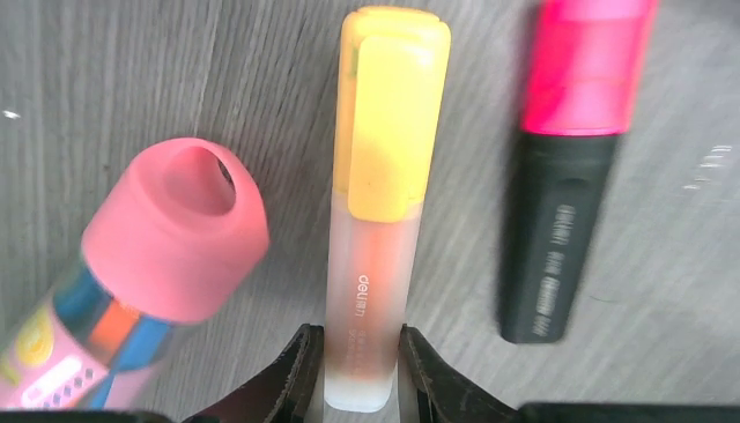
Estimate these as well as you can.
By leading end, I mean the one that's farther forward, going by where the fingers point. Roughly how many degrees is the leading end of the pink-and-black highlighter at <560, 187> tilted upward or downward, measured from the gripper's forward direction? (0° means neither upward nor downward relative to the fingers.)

upward by 71°

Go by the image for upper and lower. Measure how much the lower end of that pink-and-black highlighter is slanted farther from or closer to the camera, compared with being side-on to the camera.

farther from the camera by 21°

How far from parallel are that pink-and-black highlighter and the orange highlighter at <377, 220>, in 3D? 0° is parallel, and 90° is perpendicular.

5°

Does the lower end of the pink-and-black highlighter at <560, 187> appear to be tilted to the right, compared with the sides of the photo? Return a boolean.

false

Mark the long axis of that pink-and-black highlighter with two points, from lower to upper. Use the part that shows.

<524, 345> and <603, 0>

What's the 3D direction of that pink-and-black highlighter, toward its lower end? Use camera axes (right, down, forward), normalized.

(0.00, 0.92, 0.39)

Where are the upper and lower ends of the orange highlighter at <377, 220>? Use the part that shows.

<398, 7> and <357, 411>

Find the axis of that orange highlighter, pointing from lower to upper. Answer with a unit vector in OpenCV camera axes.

(0.08, -0.91, -0.40)

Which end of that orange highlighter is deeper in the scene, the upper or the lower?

the lower end

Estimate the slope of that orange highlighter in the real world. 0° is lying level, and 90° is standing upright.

3°

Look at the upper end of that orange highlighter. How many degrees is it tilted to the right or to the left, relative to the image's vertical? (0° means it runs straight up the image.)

to the right by 6°

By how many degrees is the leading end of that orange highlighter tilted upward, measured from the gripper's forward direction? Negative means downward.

72

